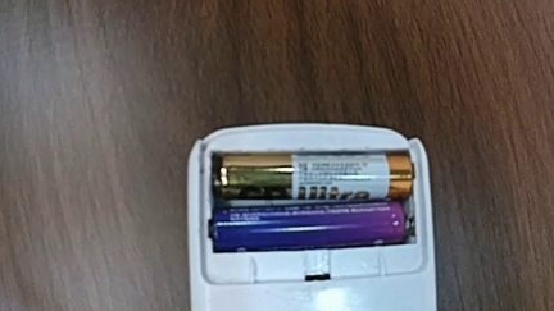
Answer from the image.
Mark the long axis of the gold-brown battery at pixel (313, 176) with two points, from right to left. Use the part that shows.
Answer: (413, 175) and (213, 177)
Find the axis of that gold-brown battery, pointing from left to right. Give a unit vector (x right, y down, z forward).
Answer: (1.00, -0.01, 0.03)
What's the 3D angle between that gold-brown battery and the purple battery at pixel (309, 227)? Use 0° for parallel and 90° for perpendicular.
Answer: 2 degrees
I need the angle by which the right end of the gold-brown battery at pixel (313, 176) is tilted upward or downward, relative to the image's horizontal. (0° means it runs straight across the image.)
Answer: upward by 1 degree
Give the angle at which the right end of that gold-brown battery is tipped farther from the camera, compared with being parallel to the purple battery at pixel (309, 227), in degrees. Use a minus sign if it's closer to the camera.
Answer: -1
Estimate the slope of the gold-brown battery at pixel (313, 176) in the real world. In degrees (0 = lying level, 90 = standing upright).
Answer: 2 degrees
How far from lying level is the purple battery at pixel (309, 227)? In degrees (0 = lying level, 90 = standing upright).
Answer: 2 degrees
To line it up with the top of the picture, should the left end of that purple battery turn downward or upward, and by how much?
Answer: turn it upward by 3 degrees
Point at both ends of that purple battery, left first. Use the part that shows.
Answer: (210, 231) and (407, 221)
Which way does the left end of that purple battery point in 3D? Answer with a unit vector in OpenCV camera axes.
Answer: (-1.00, 0.03, -0.04)
